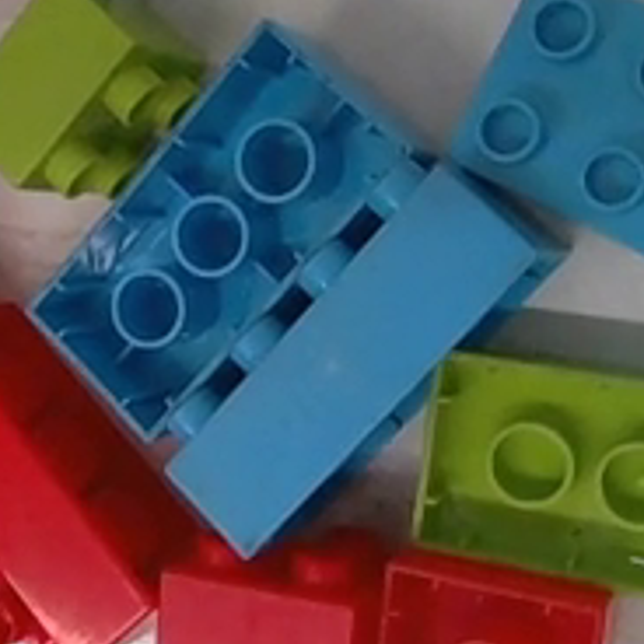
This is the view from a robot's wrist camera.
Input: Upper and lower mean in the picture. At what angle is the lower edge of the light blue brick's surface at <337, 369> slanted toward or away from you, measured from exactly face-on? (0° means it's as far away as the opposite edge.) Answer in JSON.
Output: {"direction": "away", "degrees": 6}
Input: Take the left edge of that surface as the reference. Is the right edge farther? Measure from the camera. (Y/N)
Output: N
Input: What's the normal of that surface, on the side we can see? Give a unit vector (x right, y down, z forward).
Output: [-0.29, 0.07, -0.96]
